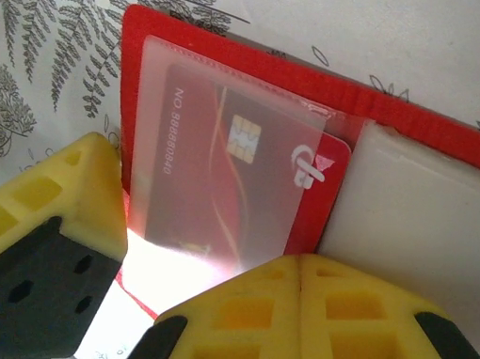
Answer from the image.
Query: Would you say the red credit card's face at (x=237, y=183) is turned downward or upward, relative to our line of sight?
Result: downward
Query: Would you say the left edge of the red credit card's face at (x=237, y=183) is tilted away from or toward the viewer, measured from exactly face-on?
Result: away from the viewer
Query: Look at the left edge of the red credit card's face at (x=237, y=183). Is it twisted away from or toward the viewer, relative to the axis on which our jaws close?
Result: away from the viewer
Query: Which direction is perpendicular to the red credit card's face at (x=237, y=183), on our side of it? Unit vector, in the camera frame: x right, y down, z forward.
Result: (-0.60, 0.34, -0.73)
